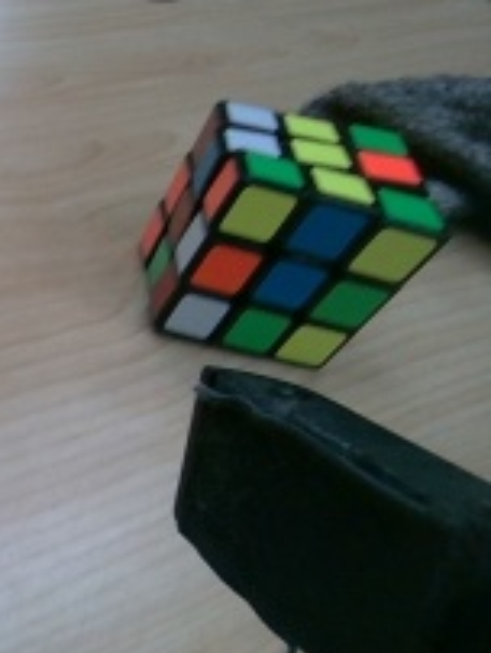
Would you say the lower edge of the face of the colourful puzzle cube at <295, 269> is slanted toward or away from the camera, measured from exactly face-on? Away.
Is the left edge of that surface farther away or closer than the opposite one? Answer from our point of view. Closer.
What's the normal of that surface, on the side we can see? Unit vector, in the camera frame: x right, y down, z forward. x=0.14, y=0.63, z=-0.76
